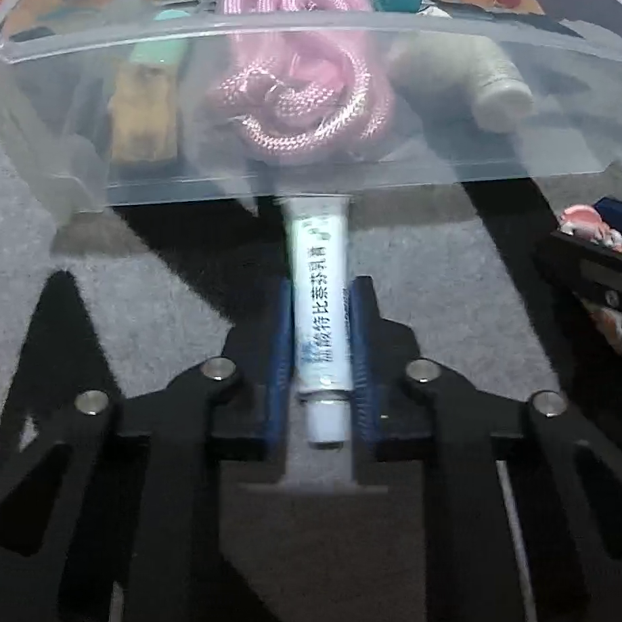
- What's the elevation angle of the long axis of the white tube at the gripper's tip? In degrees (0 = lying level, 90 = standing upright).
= 4°
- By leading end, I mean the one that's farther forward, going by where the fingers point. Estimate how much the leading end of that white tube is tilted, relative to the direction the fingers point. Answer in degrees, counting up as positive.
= 42
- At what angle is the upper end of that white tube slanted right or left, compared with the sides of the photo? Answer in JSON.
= {"direction": "left", "degrees": 4}
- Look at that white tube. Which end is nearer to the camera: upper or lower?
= lower
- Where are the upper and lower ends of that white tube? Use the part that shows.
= (311, 196) and (330, 445)
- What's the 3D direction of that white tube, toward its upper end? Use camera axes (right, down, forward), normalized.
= [-0.06, -0.96, 0.27]
